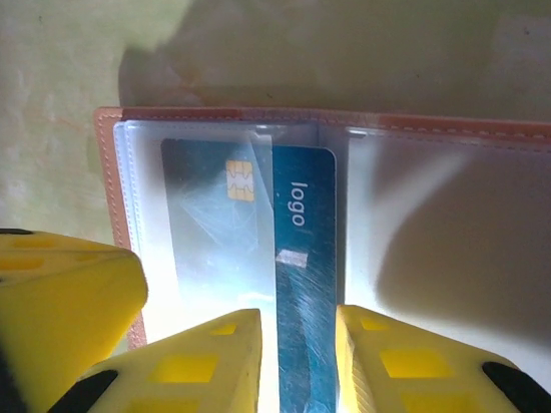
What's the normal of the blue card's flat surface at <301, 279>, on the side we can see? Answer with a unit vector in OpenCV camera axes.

(-0.42, 0.33, -0.85)

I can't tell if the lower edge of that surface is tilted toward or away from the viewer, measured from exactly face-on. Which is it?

away from the viewer

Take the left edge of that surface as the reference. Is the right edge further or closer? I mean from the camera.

closer

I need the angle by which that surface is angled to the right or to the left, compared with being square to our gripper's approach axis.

22 degrees to the left

